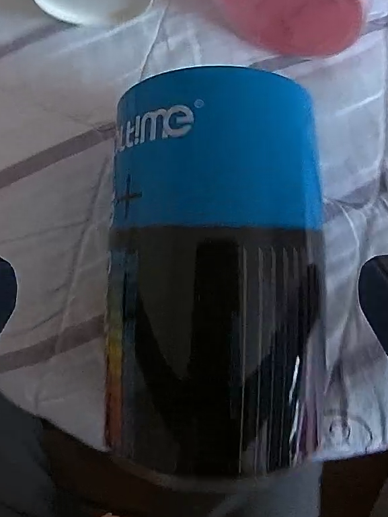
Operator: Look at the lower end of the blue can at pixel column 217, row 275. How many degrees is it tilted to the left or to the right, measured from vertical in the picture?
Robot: 0 deg
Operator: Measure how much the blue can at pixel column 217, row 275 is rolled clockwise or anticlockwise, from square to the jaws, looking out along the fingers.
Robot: clockwise by 1 deg
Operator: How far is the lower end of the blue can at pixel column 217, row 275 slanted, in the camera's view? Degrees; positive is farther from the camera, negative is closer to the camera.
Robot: -2
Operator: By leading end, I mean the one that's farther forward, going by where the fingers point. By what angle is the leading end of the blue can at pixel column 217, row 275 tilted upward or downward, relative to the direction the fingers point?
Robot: upward by 54 deg
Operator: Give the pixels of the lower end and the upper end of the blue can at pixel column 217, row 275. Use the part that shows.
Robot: column 214, row 480 and column 214, row 66
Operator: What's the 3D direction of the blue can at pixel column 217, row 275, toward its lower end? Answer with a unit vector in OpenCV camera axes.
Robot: (0.00, 1.00, -0.07)
